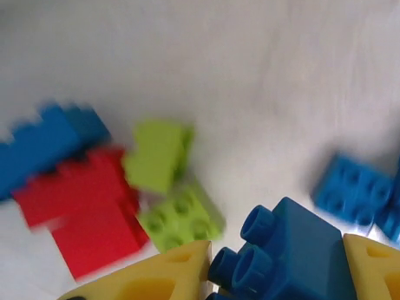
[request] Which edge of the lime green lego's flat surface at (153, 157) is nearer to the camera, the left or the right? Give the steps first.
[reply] Normal (right, down, forward): x=-0.20, y=0.10, z=-0.97
Result: right
